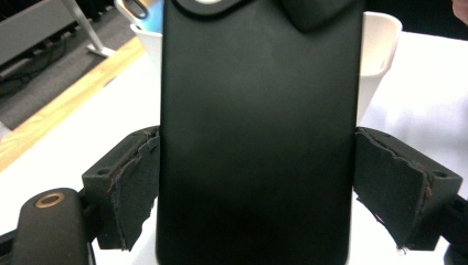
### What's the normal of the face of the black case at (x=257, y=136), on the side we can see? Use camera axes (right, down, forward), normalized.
[-0.04, -0.01, -1.00]

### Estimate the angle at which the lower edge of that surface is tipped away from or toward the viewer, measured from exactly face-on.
1° away from the viewer

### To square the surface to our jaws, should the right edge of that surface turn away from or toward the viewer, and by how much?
turn it 3° away from the viewer

